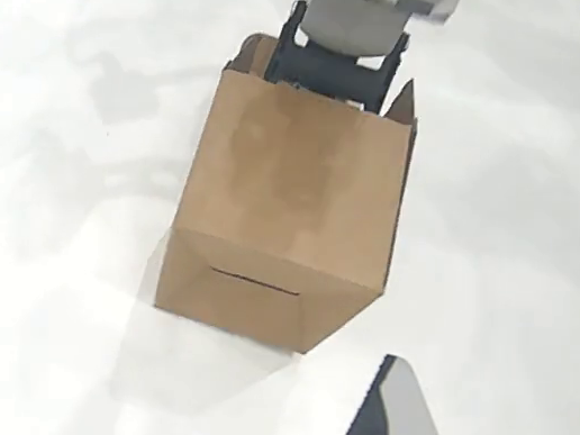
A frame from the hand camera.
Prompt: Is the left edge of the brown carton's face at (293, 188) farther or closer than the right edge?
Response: closer

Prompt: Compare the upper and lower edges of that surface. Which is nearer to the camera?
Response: the lower edge

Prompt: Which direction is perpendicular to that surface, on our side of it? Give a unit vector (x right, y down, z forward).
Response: [0.35, -0.50, -0.79]

